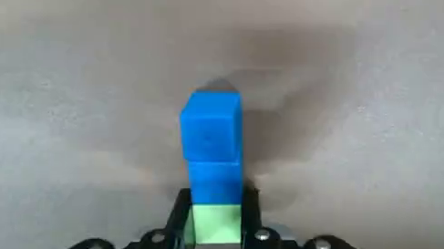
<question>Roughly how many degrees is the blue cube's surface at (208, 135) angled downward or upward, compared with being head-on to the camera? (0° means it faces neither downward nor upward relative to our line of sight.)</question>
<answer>28° down.</answer>
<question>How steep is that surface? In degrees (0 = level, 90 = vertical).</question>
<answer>2°.</answer>
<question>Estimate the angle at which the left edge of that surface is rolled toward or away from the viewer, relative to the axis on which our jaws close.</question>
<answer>2° away.</answer>
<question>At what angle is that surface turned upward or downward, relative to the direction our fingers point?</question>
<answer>13° down.</answer>
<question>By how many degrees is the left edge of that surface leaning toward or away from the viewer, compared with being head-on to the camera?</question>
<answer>8° away.</answer>
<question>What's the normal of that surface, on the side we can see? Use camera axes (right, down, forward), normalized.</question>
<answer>(-0.09, 0.44, -0.89)</answer>
